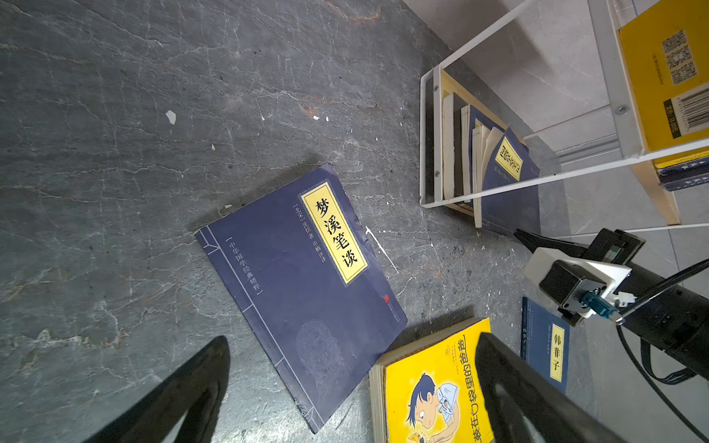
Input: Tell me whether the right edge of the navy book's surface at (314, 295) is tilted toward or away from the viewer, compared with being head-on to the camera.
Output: Away.
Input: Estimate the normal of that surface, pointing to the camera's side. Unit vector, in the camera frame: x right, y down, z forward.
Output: x=0.54, y=-0.11, z=-0.84
